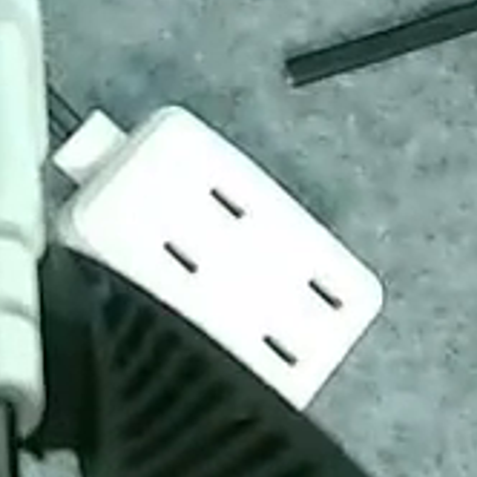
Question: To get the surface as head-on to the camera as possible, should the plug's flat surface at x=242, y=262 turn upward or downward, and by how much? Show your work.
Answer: Normal (right, down, forward): [0.29, -0.11, -0.95]
Result: turn it 5 degrees downward

